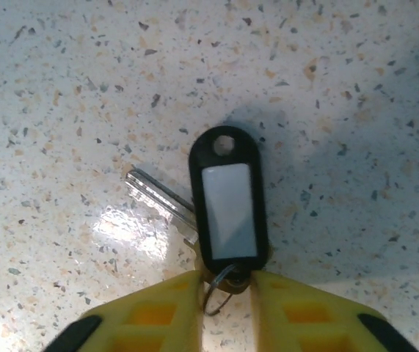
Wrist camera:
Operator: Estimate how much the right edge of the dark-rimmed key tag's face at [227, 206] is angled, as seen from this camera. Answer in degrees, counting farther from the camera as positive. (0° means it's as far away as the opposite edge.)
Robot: -3
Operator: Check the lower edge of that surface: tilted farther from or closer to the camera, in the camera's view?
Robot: farther from the camera
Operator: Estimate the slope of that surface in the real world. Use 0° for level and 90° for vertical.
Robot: 3 deg
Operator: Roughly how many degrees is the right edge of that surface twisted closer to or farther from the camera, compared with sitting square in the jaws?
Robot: closer to the camera by 3 deg
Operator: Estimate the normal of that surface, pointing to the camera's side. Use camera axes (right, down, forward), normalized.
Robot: (-0.11, 0.12, -0.99)
